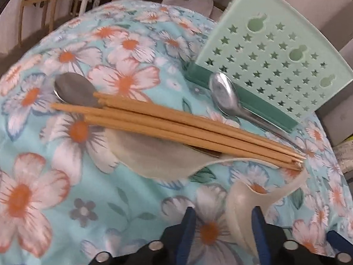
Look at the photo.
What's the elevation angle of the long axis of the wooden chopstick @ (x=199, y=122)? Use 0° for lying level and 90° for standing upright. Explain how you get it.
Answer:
Ends: left (x=93, y=97); right (x=305, y=157)
Axis, right to left (right, down, forward): x=-0.94, y=-0.23, z=-0.25
Up: x=0.34, y=-0.58, z=-0.74
Result: 0 degrees
